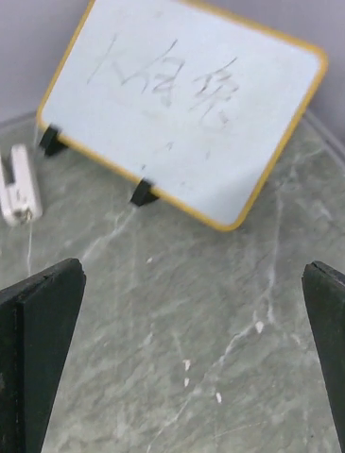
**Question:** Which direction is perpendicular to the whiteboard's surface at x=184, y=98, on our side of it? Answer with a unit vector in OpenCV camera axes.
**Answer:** x=-0.36, y=-0.05, z=-0.93

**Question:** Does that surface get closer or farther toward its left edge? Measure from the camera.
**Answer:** farther

